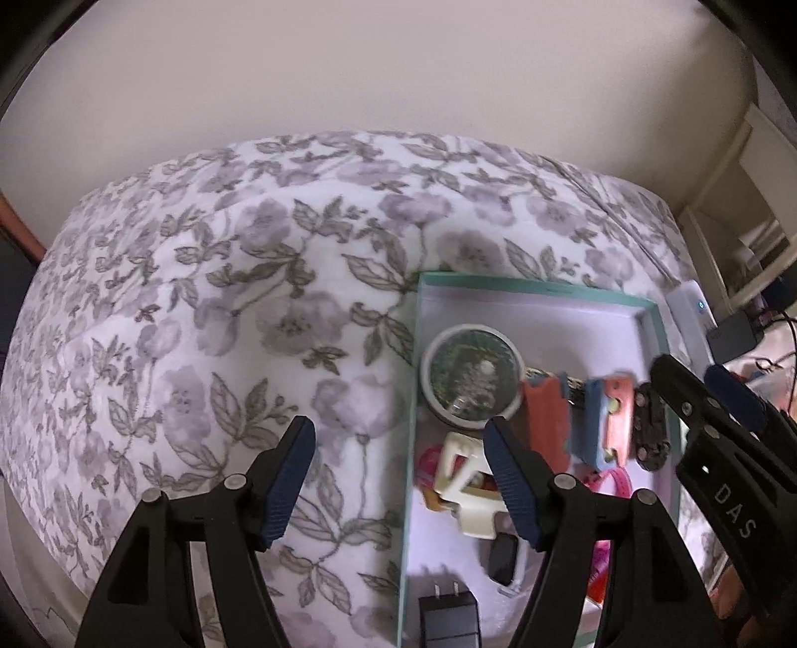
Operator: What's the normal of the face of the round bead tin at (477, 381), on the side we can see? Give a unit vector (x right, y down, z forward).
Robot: [0.02, -0.38, -0.92]
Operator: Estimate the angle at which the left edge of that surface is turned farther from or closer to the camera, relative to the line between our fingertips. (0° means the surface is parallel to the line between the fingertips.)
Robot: 0 deg.
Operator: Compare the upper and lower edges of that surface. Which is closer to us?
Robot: Lower.
